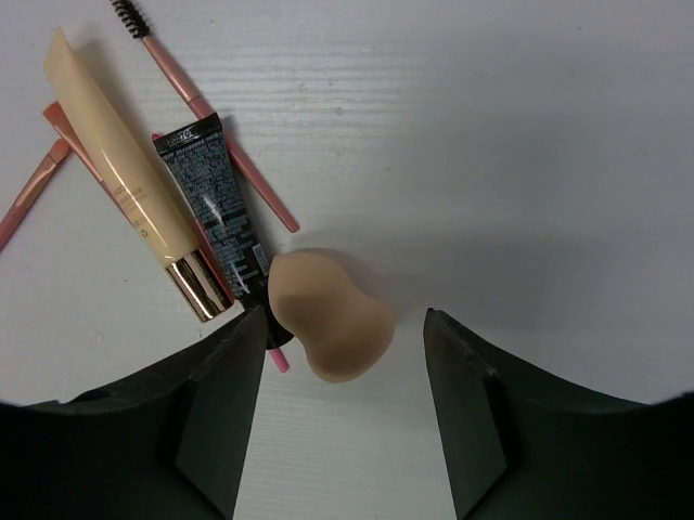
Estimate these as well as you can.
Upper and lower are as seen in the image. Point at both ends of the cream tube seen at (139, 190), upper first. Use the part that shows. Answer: (41, 34) and (217, 314)
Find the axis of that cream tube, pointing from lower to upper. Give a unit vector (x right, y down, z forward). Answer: [-0.49, -0.86, -0.14]
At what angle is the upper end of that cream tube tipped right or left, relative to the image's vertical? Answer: Left by 32 degrees
